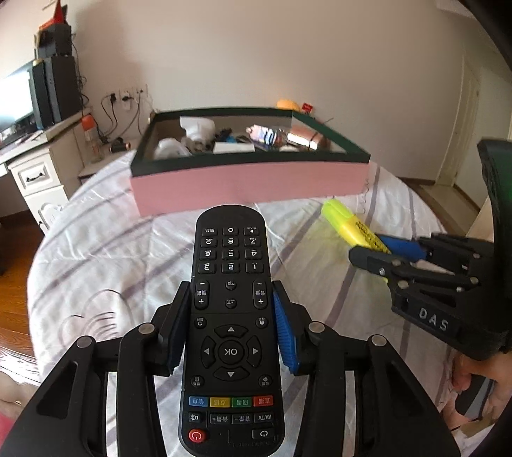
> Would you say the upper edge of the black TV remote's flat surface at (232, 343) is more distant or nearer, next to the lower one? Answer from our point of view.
more distant
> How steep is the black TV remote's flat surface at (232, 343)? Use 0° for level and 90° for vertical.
7°
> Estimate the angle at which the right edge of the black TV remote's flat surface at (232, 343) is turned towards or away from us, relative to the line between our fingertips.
3° towards
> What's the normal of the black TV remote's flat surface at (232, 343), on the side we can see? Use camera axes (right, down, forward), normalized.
x=0.06, y=-0.66, z=-0.75
